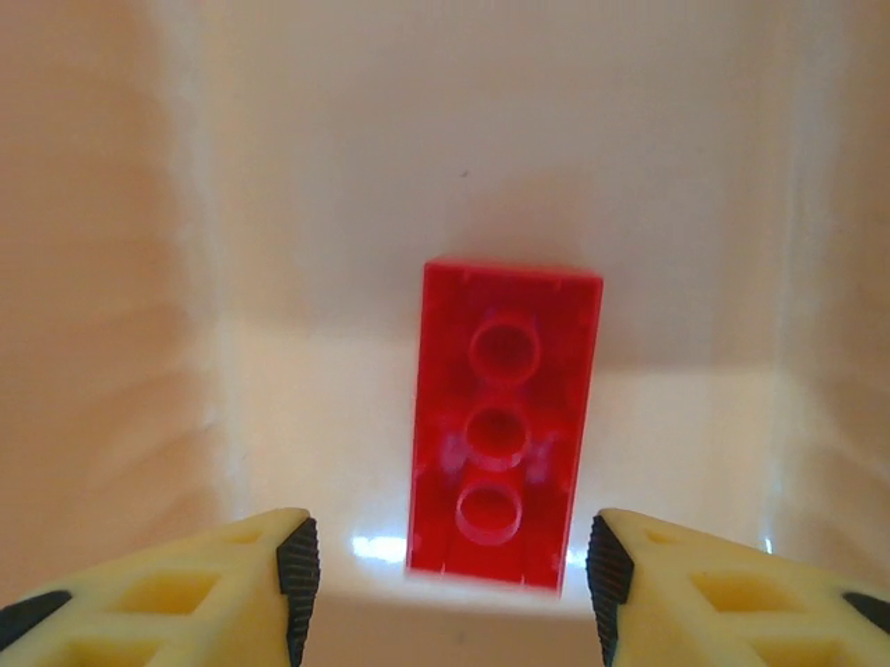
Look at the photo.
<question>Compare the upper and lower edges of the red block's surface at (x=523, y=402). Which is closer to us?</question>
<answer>upper</answer>
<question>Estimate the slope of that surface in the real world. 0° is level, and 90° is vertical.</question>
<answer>2°</answer>
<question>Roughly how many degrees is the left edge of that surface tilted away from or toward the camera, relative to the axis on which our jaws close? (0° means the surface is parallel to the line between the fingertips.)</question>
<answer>10° away</answer>
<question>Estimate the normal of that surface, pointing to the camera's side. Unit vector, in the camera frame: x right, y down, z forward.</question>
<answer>(-0.18, 0.23, -0.96)</answer>
